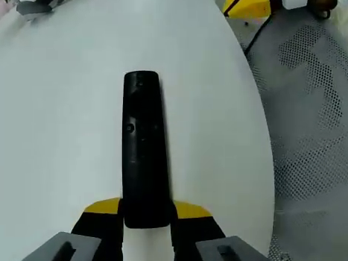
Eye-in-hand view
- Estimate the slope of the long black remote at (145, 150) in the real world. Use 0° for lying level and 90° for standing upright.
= 2°.
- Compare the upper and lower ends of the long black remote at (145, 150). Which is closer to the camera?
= Lower.
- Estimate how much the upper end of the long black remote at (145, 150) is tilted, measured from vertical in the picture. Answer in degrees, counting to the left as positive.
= 3
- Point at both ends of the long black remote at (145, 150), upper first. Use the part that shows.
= (141, 71) and (149, 228)
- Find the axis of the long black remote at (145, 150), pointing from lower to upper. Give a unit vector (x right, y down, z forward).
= [-0.11, -0.94, 0.31]
